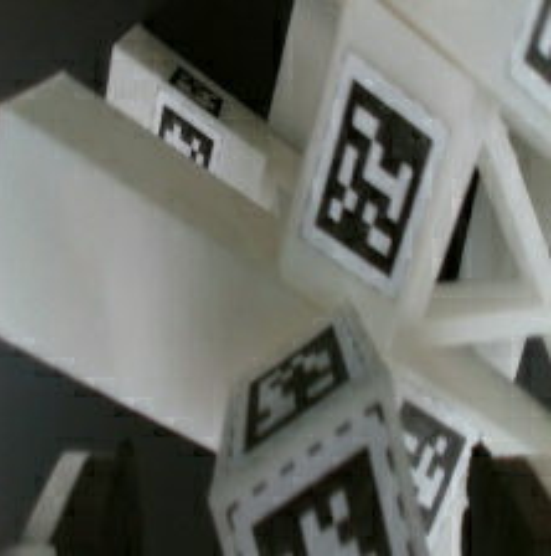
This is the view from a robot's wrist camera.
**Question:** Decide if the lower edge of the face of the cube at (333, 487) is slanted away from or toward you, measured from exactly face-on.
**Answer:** Away from me

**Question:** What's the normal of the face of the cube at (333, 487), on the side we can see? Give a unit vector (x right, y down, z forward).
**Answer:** x=0.03, y=0.21, z=-0.98

